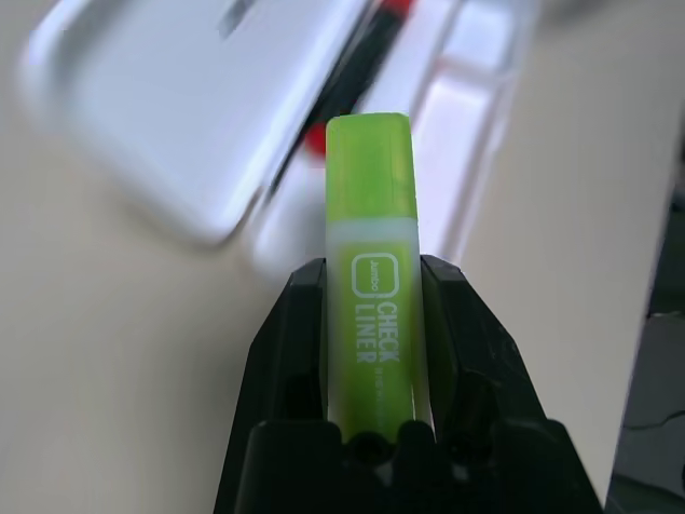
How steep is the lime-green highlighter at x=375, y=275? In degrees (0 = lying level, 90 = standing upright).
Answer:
1°
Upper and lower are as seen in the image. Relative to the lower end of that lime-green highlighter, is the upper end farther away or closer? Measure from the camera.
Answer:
farther away
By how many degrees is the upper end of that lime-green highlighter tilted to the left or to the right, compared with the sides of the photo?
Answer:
left by 3°
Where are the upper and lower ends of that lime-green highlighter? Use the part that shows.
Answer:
x=366, y=114 and x=384, y=441
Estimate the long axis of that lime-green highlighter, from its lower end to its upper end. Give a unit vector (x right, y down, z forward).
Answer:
[-0.03, -0.95, 0.31]
